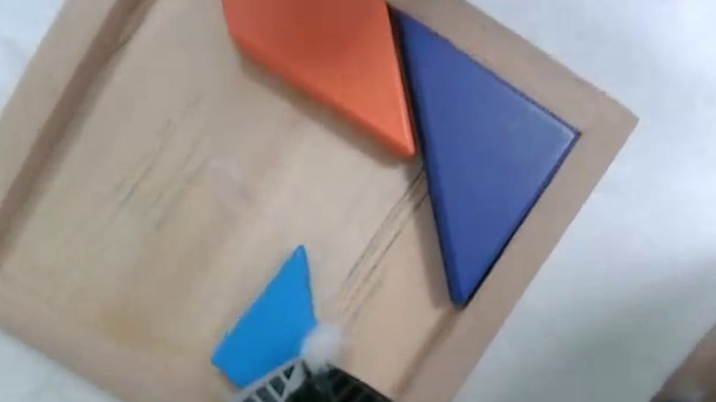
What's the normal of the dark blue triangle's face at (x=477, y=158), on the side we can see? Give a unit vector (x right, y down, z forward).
x=0.05, y=-0.07, z=-1.00
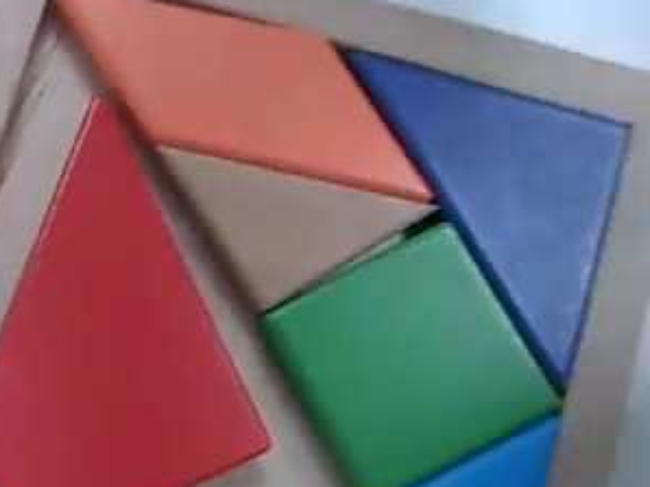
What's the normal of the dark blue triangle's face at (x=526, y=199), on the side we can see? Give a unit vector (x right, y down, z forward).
x=0.29, y=-0.19, z=-0.94
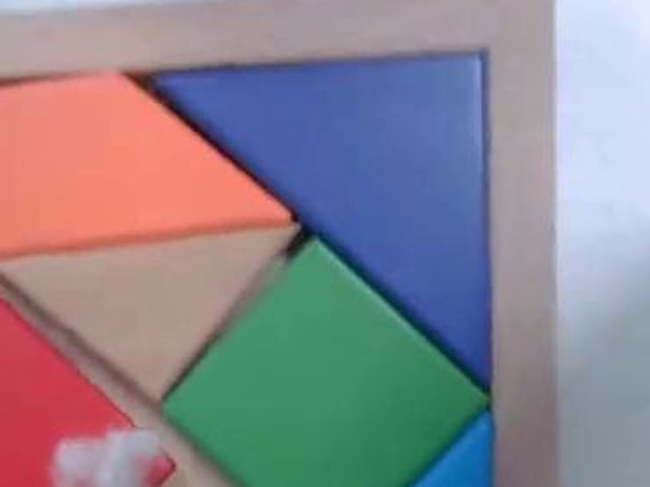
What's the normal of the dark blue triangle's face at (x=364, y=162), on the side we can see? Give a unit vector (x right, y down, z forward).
x=0.10, y=-0.10, z=-0.99
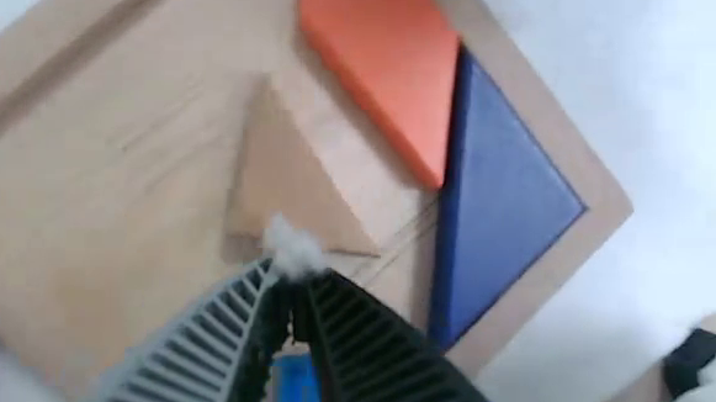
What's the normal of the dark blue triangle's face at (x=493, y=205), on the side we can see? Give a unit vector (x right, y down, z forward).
x=0.28, y=0.07, z=-0.96
